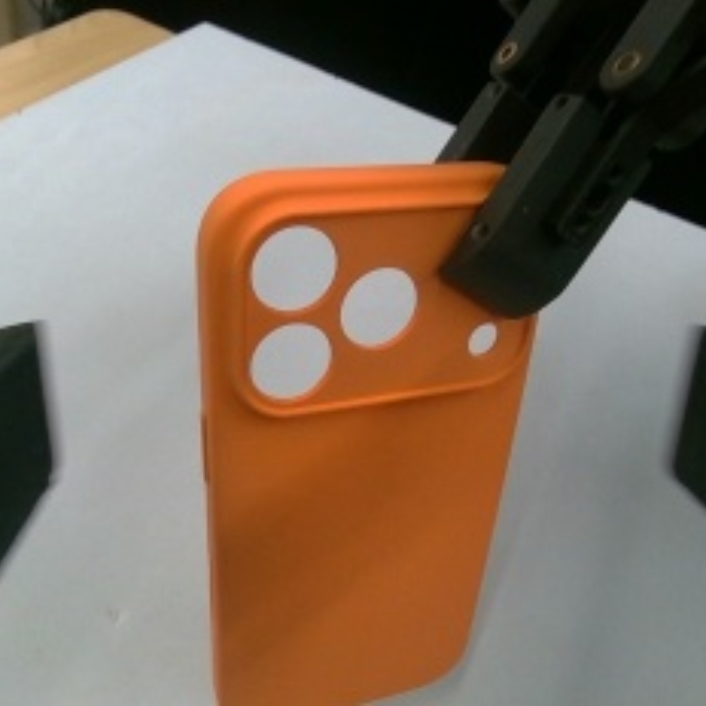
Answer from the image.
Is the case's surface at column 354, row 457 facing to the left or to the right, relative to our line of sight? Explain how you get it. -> Normal (right, down, forward): (0.36, 0.46, -0.81)
Result: Right
